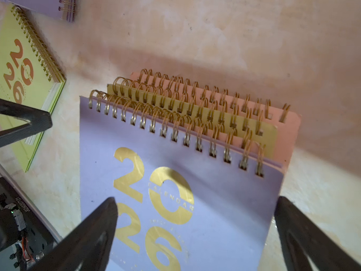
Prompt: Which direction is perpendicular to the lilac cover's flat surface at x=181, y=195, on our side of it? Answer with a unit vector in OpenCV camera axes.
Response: [-0.50, 0.29, -0.82]

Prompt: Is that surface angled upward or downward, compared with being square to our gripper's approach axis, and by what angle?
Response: 16 deg upward.

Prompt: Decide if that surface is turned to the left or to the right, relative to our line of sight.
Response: To the left.

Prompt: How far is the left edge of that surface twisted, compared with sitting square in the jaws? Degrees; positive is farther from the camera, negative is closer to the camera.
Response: 26

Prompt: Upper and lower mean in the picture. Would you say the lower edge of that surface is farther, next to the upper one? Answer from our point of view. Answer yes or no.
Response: Yes.

